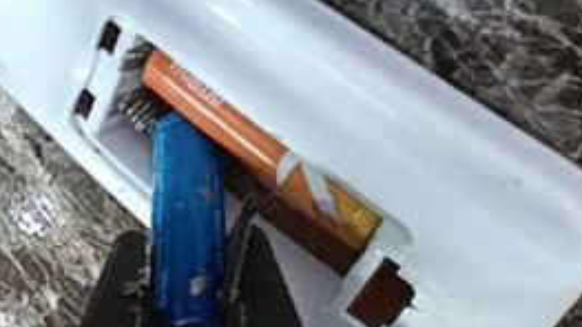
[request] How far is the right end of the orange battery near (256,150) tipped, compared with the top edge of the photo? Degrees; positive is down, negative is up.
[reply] 38
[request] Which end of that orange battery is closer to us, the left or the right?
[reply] Right
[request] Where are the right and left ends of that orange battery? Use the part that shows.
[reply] (370,237) and (146,60)
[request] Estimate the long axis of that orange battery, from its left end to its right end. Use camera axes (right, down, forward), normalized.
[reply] x=0.77, y=0.61, z=-0.17
